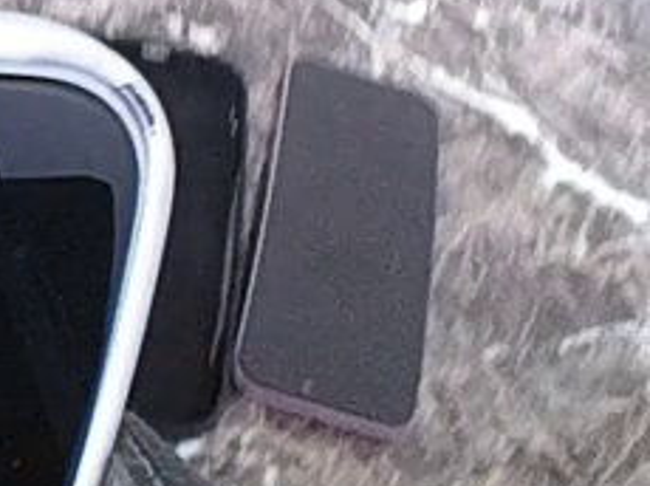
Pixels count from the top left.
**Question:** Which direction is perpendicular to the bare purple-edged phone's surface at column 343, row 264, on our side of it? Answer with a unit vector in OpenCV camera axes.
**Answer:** (0.40, -0.45, -0.80)

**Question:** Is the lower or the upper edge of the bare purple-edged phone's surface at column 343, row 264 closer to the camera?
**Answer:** the lower edge

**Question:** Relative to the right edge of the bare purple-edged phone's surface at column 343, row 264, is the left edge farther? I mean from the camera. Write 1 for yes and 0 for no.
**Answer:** 0

